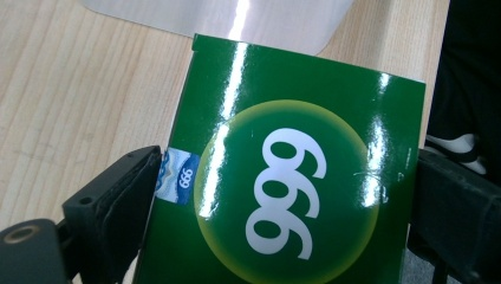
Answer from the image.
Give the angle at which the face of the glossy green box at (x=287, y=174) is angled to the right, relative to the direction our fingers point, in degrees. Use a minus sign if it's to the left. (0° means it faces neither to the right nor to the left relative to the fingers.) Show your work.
Normal (right, down, forward): (0.00, -0.15, -0.99)
Fingers: (0.00, -0.30, 0.95)
Result: 0
